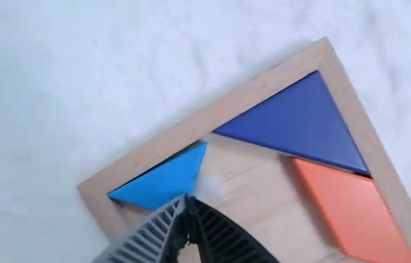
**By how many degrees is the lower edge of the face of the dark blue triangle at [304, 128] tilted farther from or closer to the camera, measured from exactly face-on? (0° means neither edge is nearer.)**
farther from the camera by 2°

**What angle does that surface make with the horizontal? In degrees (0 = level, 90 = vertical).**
1°

